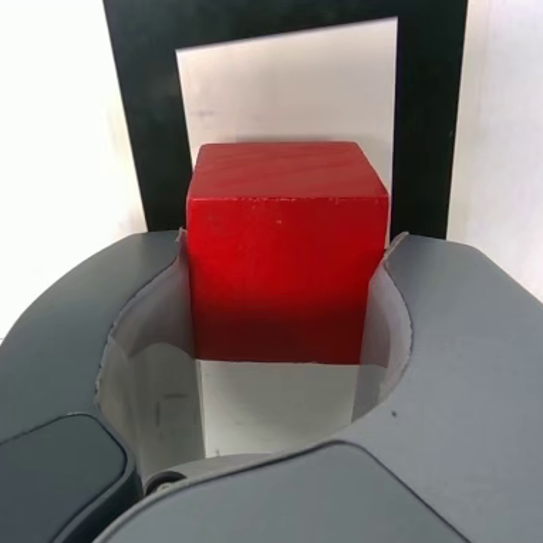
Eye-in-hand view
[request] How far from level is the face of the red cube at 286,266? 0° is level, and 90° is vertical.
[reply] 11°
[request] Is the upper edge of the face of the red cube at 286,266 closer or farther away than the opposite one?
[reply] closer
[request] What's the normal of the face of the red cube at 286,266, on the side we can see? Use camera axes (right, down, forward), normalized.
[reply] (-0.01, 0.31, -0.95)
